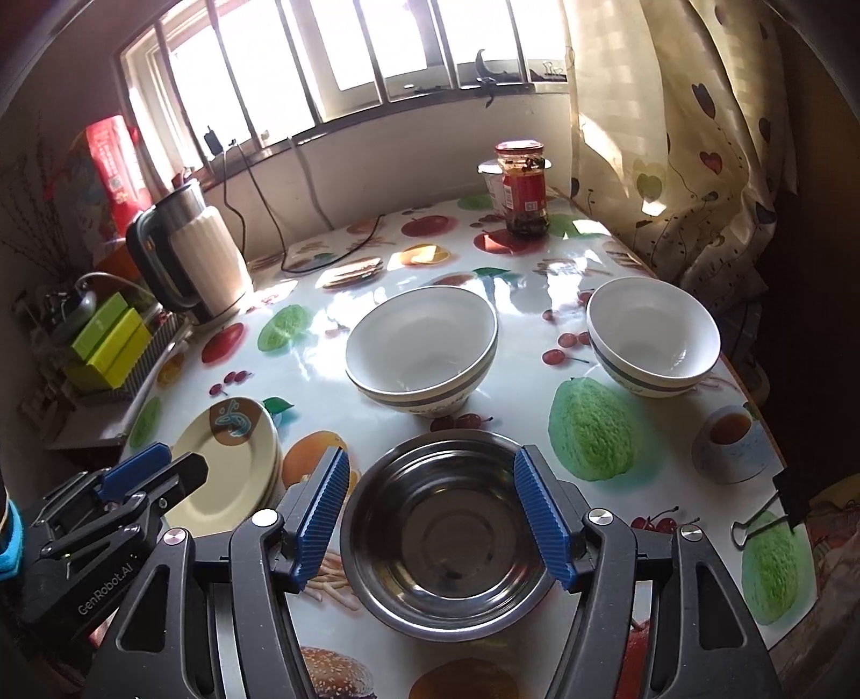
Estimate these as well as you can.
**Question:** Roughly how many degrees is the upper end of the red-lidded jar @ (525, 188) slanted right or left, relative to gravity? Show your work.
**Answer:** Ends: upper (519, 140); lower (528, 237)
Axis, lower to upper (right, down, forward): x=-0.21, y=-0.71, z=-0.67
Up: x=-0.21, y=-0.70, z=-0.68
Result: 0 deg.

